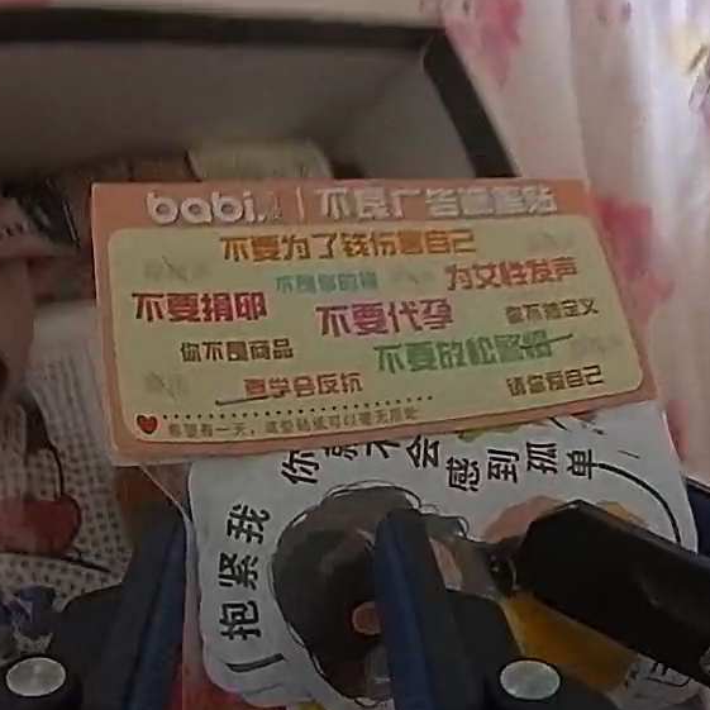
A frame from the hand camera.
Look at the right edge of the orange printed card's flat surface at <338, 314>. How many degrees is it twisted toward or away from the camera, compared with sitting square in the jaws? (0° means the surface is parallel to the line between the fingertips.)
Away by 10 degrees

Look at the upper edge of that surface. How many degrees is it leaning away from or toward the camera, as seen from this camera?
Away by 24 degrees

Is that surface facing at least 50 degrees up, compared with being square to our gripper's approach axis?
No

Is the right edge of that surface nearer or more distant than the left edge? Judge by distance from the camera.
More distant

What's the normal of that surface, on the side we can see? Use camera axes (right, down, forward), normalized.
(0.28, -0.35, -0.90)

